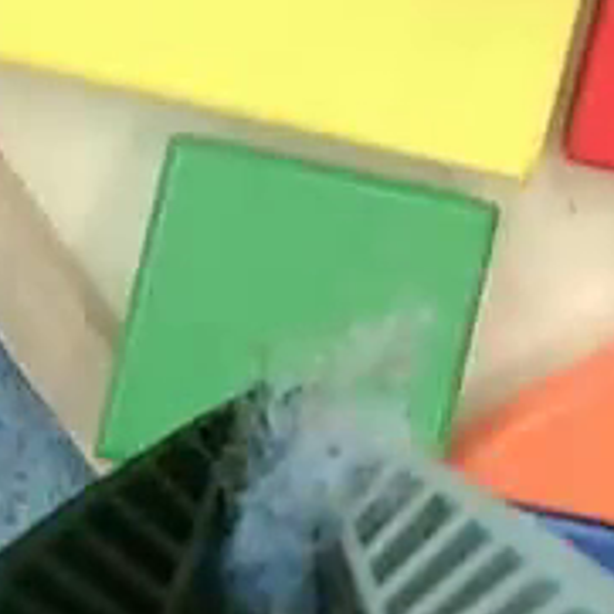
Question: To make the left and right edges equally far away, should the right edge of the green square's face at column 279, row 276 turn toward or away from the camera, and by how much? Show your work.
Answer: Normal (right, down, forward): (-0.08, 0.27, -0.96)
Result: Turn it away from the camera by 6 deg.

